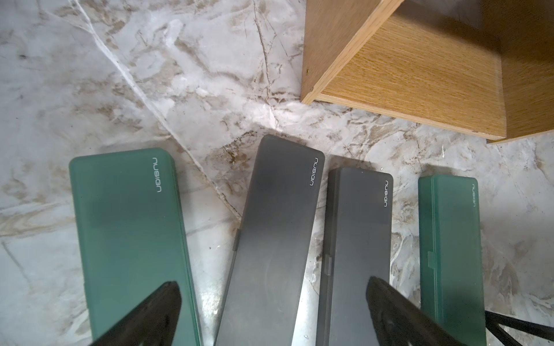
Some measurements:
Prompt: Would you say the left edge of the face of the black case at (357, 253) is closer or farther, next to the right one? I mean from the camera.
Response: Closer

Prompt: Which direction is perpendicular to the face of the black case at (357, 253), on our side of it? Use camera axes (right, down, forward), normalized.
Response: (0.24, -0.12, -0.96)

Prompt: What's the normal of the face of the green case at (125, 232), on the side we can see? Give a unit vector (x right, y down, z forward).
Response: (0.26, -0.11, -0.96)

